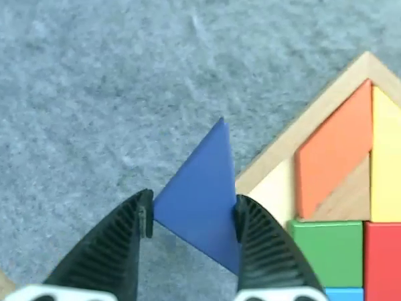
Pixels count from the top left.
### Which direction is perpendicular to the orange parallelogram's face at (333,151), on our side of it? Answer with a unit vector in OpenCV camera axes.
x=-0.09, y=0.10, z=-0.99

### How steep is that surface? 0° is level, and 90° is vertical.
2 degrees.

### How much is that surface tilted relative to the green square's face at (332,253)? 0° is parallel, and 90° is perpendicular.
1 degree.

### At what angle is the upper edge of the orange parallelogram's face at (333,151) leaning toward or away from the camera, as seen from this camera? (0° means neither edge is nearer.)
6 degrees toward.

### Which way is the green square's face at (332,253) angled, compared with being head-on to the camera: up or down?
Down.

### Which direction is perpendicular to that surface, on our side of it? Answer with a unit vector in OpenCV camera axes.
x=-0.08, y=0.11, z=-0.99

